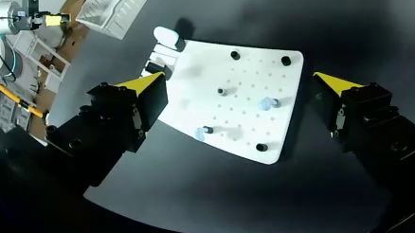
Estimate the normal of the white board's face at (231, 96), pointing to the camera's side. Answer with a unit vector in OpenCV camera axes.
(-0.52, -0.20, -0.83)
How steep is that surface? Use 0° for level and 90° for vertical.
0°
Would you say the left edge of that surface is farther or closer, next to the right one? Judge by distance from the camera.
farther
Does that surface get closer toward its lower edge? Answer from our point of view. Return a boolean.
true
